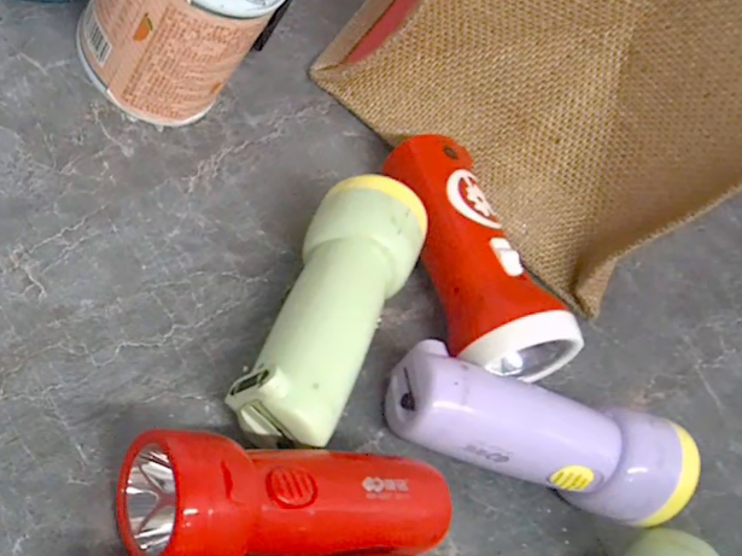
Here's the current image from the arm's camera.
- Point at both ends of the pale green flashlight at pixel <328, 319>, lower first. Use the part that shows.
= <269, 450> and <392, 179>
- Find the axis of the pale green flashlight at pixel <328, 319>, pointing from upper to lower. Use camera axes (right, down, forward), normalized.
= (-0.27, 0.67, -0.69)
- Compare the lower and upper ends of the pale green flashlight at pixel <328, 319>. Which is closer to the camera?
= Lower
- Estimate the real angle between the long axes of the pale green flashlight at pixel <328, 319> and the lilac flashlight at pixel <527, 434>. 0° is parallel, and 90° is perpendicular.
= 72°
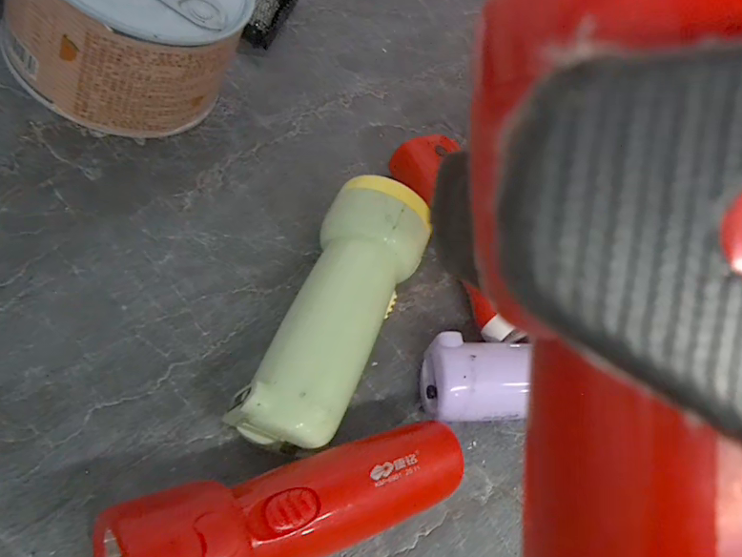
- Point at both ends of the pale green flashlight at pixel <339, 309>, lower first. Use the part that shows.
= <276, 449> and <398, 182>
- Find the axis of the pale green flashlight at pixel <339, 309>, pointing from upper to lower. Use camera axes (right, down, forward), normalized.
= (-0.34, 0.81, -0.49)
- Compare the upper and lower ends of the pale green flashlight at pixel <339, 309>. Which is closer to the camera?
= Lower
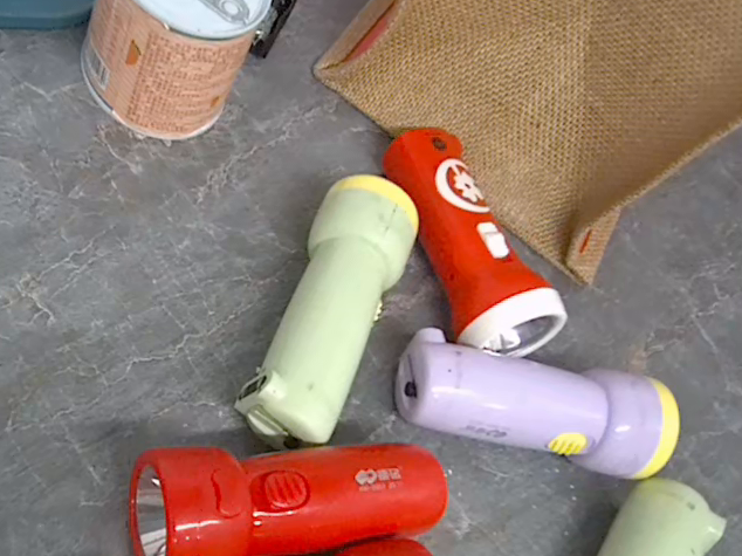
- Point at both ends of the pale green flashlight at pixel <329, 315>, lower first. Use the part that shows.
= <277, 447> and <384, 178>
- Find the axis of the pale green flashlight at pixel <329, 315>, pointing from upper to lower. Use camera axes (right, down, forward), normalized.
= (-0.28, 0.73, -0.62)
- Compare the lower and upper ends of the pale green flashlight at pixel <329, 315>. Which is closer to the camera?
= Lower
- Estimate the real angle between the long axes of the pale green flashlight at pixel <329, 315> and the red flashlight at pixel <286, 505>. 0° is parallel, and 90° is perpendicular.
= 53°
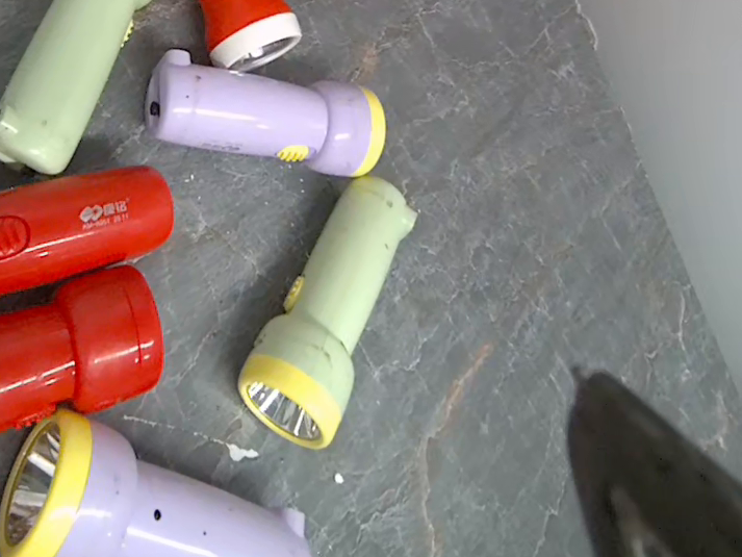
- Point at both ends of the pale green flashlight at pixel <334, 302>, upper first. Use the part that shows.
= <386, 182> and <277, 433>
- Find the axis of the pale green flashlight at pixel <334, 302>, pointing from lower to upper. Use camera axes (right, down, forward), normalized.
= (0.36, -0.75, 0.56)
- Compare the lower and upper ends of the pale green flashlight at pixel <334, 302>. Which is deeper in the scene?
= Upper
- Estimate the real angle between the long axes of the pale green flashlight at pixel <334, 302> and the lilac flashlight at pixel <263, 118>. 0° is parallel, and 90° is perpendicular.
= 53°
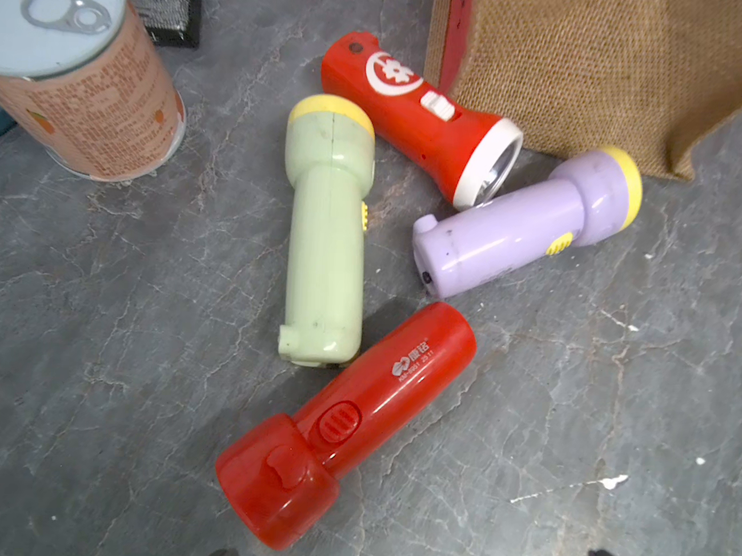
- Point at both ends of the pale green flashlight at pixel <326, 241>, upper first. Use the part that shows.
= <331, 95> and <321, 367>
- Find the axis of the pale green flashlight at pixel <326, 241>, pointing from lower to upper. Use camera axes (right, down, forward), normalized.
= (0.03, -0.95, 0.32)
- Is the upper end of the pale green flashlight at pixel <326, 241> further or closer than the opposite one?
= Further
